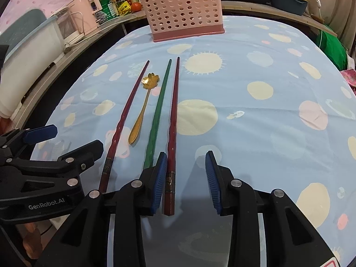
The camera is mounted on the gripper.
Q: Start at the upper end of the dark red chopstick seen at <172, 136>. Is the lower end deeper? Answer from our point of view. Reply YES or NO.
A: NO
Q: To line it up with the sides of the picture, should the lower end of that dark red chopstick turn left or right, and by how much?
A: turn it right by 3 degrees
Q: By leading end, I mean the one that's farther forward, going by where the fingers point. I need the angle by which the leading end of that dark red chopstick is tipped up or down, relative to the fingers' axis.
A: up by 38 degrees
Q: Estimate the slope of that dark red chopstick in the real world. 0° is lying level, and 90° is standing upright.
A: 1 degree
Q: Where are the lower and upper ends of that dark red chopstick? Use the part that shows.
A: <169, 215> and <178, 57>
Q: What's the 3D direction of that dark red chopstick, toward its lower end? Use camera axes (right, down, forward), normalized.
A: (-0.03, 0.84, -0.53)
